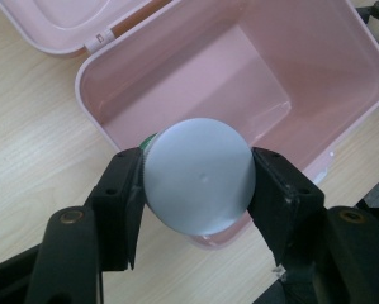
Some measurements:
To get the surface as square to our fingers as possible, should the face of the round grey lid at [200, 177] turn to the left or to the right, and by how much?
turn it 4° left
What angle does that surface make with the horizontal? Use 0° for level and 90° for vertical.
9°
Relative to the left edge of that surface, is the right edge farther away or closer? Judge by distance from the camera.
farther away
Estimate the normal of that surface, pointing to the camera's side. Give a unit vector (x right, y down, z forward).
(0.13, -0.06, -0.99)
